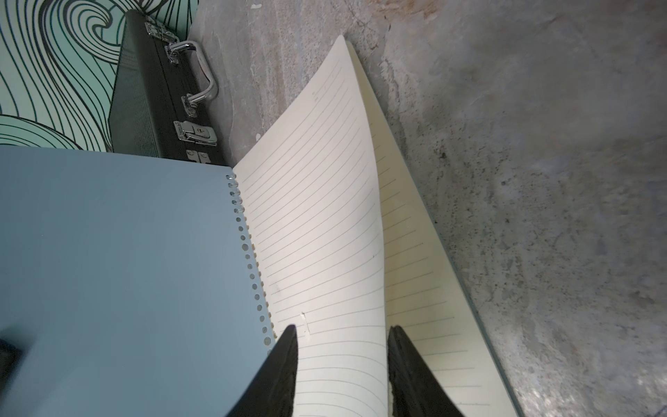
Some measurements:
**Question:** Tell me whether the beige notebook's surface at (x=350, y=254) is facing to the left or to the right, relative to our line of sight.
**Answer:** Left.

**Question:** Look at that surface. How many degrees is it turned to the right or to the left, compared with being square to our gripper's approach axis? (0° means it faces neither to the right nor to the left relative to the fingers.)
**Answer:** 40° left.

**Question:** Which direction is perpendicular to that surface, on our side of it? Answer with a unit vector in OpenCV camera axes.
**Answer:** x=-0.62, y=0.01, z=-0.79

